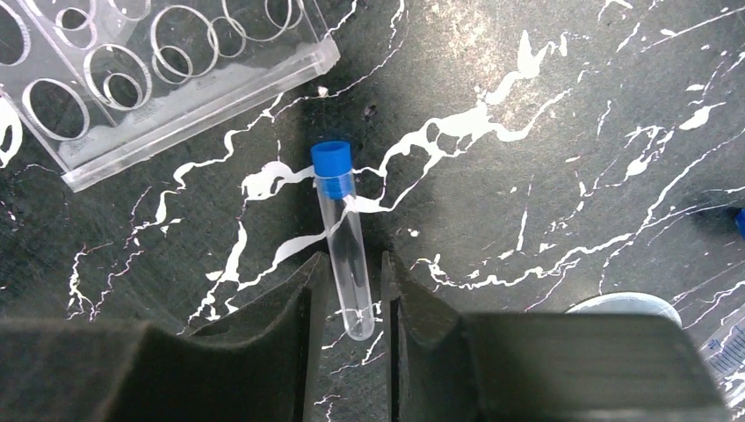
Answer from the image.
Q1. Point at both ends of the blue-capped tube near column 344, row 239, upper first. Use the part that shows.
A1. column 328, row 141 and column 360, row 340

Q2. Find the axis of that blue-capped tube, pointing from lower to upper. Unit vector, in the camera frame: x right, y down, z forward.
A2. (-0.09, -0.86, -0.51)

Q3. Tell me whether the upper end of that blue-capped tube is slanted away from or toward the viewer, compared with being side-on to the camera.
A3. Toward the viewer.

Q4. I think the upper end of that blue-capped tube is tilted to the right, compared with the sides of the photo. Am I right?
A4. No.

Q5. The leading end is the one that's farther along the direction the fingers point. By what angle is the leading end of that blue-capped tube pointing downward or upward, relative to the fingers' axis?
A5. Upward by 71°.

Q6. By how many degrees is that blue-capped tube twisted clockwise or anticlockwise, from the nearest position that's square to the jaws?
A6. Anticlockwise by 6°.

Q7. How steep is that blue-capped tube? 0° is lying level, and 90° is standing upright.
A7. 3°.

